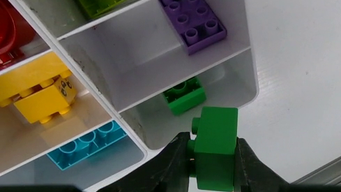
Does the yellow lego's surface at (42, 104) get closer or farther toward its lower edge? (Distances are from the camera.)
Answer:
farther
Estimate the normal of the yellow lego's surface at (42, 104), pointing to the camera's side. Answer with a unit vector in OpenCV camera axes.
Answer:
(0.11, 0.32, -0.94)
